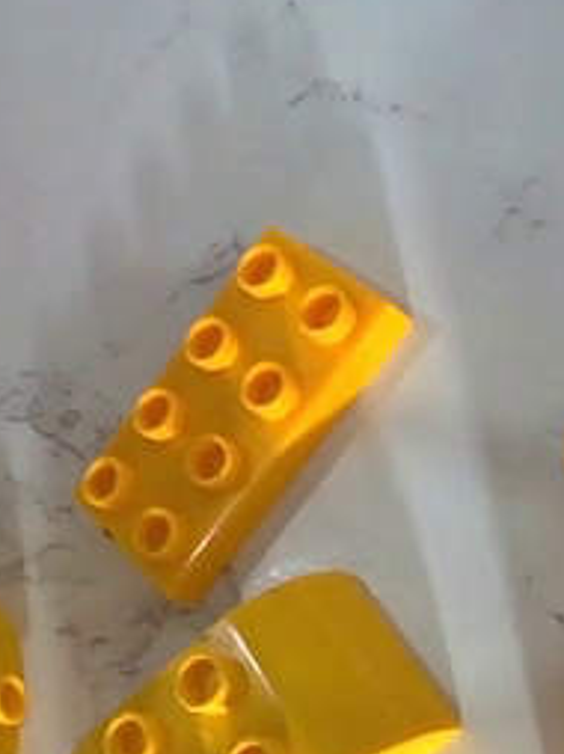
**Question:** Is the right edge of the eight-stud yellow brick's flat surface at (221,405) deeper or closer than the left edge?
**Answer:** Closer.

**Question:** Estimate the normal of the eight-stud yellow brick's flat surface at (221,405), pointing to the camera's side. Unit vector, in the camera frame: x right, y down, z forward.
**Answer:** [-0.45, -0.32, -0.84]

